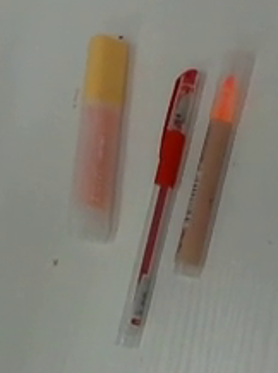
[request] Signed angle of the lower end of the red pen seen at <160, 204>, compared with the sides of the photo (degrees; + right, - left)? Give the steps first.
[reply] Ends: lower <128, 346>; upper <191, 68>
Result: -13
